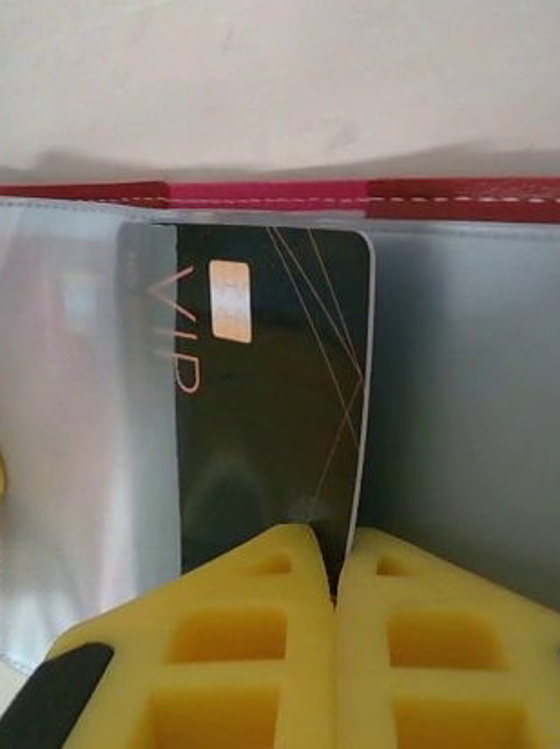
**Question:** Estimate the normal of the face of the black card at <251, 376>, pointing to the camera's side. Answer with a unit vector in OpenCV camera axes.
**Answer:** (-0.67, 0.18, -0.72)

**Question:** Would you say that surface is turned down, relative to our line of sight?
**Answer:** yes

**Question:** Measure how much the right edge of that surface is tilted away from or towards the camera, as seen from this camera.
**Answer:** 46° towards the camera

